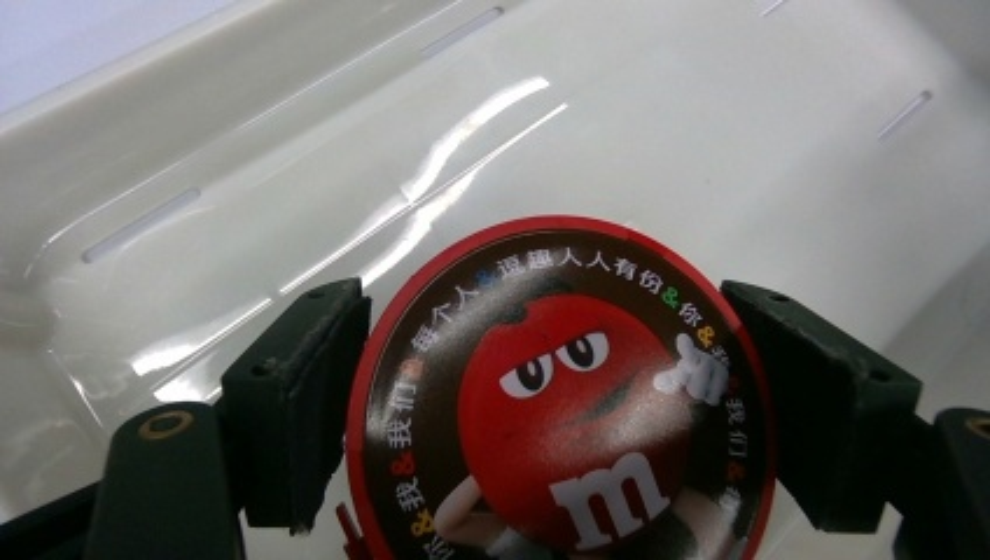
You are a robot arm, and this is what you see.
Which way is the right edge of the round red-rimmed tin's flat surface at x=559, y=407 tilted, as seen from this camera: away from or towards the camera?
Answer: Away
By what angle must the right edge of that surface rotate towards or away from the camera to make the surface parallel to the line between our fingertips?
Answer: Turn it towards the camera by 6 deg
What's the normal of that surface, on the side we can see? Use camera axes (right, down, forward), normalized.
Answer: x=0.10, y=-0.20, z=-0.97
